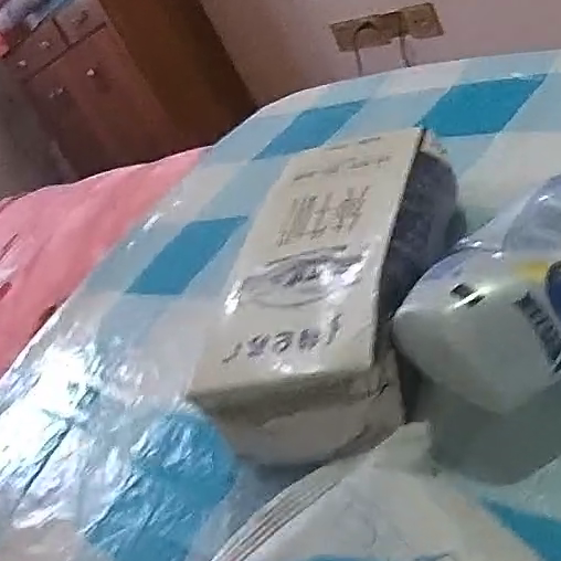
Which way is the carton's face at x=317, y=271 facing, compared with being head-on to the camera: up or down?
Up
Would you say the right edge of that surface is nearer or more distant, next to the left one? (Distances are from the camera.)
Nearer
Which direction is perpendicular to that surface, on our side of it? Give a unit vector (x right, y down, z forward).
[-0.39, -0.75, -0.53]
